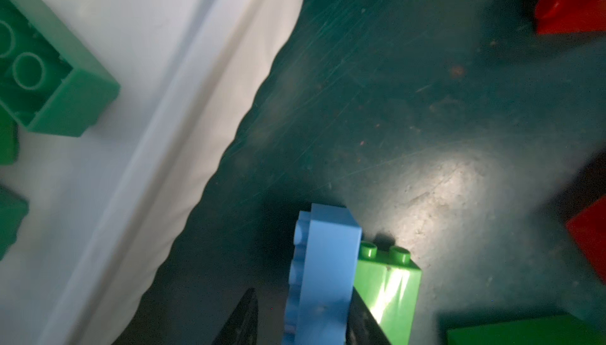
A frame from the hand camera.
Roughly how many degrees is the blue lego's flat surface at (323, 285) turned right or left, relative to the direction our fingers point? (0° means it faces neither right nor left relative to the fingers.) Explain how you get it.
Normal (right, down, forward): [0.01, 0.05, -1.00]
Fingers: [-0.03, -0.45, 0.89]
Result: Left by 1 degree.
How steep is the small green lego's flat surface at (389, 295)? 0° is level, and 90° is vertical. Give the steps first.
Normal (right, down, forward): [-0.01, 0.08, -1.00]
Up: [-0.02, 0.10, -0.99]
Result: 1 degree.
